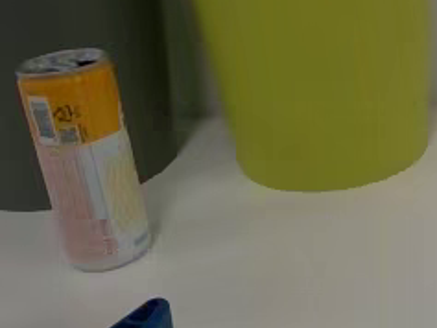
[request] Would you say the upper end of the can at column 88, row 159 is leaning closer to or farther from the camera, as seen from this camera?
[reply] closer
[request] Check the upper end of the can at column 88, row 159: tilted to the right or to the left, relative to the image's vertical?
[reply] left
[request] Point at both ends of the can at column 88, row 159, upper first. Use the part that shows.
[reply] column 59, row 51 and column 118, row 266
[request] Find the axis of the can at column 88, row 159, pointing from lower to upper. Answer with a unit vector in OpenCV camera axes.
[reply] (-0.19, -0.91, -0.37)
